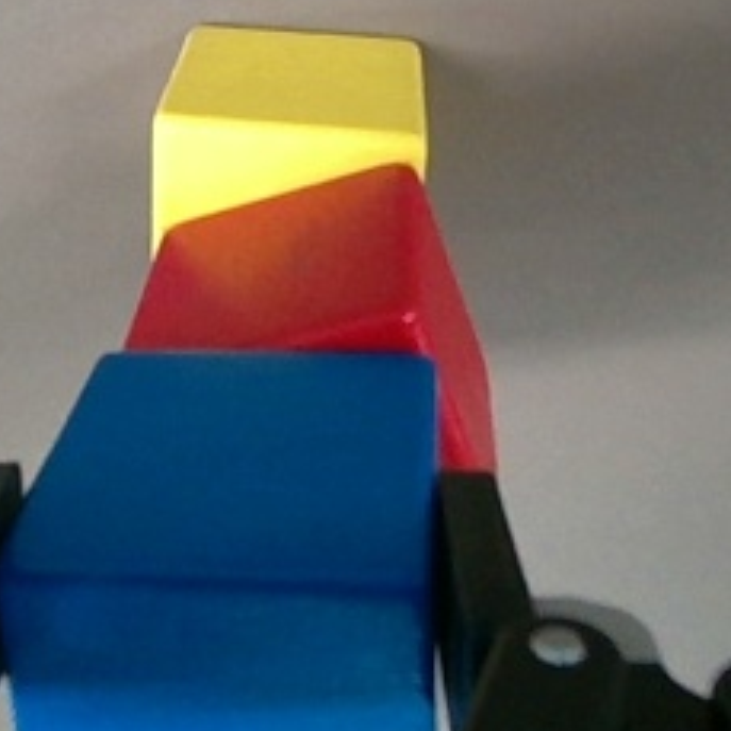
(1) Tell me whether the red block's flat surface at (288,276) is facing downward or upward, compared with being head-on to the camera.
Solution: Upward.
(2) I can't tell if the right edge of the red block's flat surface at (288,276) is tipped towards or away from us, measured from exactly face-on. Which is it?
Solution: Towards us.
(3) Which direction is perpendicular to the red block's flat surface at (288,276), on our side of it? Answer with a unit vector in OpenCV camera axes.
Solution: [-0.26, -0.76, -0.59]
